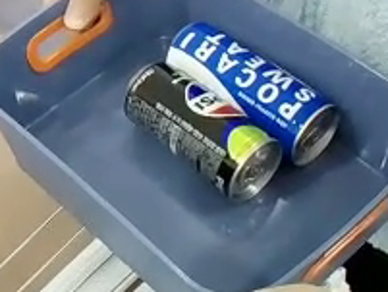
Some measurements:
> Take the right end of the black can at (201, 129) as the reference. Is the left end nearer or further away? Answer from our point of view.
further away
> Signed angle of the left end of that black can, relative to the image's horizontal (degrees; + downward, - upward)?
-36
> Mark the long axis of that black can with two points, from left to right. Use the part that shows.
(132, 80) and (269, 179)
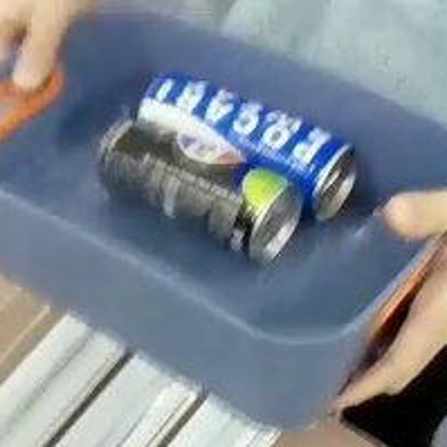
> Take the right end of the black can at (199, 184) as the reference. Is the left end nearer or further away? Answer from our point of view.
further away
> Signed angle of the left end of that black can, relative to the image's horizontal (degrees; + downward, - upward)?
-24
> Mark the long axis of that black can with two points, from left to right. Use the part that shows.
(102, 142) and (295, 229)
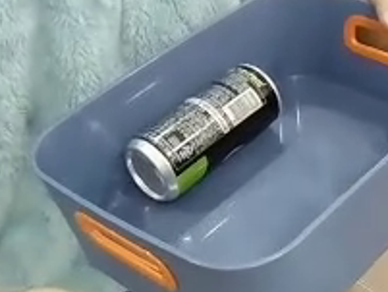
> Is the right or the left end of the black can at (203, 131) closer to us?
the left end
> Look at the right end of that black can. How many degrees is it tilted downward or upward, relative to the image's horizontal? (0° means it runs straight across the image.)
upward by 38 deg
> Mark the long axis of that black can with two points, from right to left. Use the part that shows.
(270, 79) and (136, 184)
